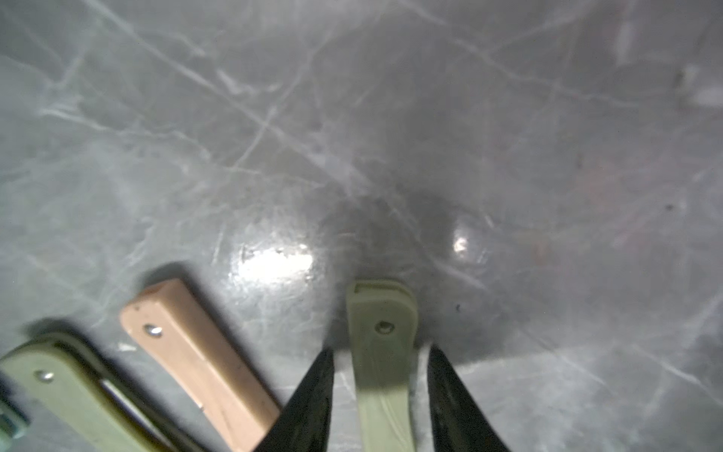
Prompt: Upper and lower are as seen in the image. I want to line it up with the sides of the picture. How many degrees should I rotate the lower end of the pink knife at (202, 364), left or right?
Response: turn it left by 39 degrees

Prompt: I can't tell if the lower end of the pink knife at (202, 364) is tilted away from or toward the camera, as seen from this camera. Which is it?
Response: away from the camera

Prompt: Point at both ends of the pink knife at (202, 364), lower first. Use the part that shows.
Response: (263, 439) and (140, 288)

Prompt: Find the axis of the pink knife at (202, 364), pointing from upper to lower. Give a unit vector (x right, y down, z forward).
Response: (0.36, 0.86, 0.37)

